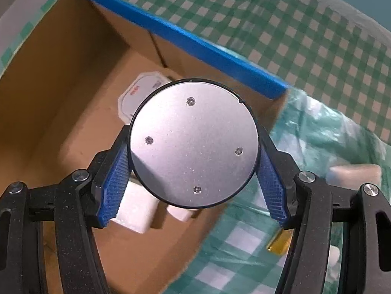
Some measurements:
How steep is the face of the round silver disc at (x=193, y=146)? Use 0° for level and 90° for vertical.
10°
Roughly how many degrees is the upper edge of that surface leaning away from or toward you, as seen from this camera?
toward by 6°
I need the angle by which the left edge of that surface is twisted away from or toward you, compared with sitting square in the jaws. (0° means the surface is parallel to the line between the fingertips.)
away by 1°
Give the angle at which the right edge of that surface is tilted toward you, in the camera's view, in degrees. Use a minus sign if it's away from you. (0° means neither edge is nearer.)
1
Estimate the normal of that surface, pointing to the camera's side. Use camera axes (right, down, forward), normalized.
(-0.01, 0.10, -0.99)
